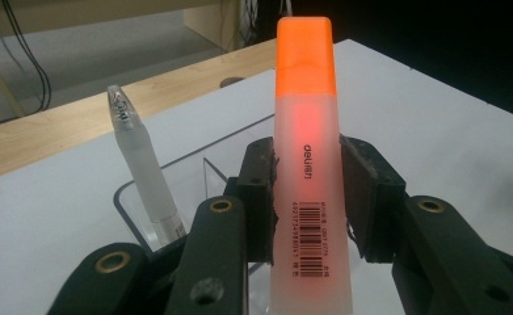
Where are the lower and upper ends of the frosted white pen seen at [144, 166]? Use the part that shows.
[174, 241] and [111, 85]

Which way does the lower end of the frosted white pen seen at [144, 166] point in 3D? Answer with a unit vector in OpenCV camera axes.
[0.21, 0.91, 0.36]

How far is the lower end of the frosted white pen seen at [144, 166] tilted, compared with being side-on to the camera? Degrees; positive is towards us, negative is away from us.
-18

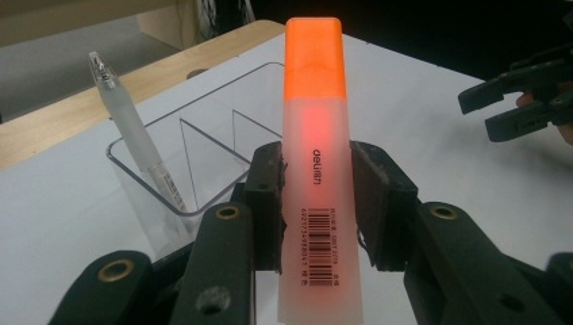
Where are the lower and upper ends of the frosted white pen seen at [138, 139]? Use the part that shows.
[180, 214] and [90, 53]

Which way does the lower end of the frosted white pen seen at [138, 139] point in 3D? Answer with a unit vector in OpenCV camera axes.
[0.29, 0.86, 0.42]

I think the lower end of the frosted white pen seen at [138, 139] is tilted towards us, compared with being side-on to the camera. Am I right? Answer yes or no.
No

